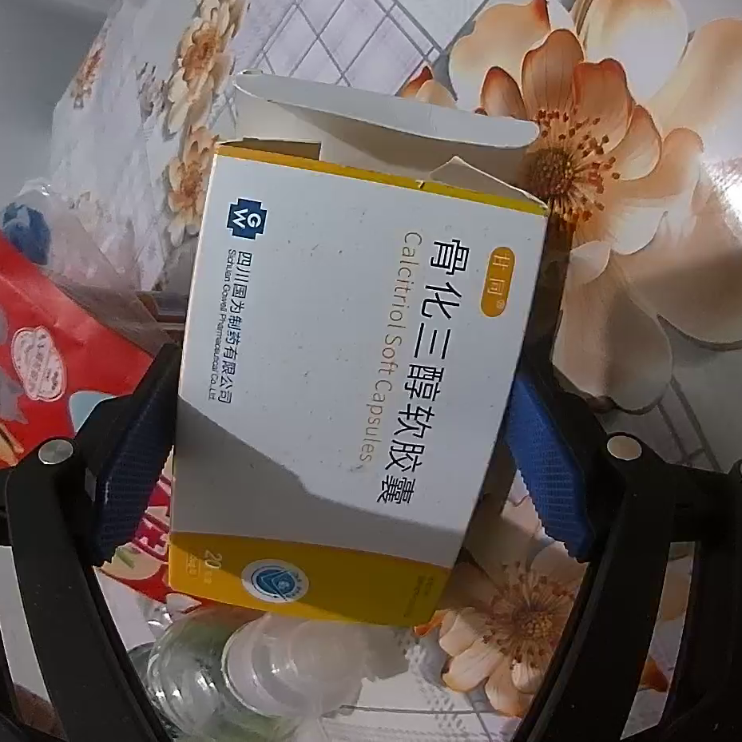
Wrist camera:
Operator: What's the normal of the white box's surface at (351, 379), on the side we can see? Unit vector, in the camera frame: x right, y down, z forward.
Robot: (0.04, 0.31, -0.95)
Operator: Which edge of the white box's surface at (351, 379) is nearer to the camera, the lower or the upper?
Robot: Upper
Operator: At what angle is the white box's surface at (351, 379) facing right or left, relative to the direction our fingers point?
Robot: 1 degree left
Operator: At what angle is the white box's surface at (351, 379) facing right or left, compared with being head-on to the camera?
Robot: 0 degrees
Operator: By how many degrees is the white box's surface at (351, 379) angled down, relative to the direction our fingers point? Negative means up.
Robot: -14
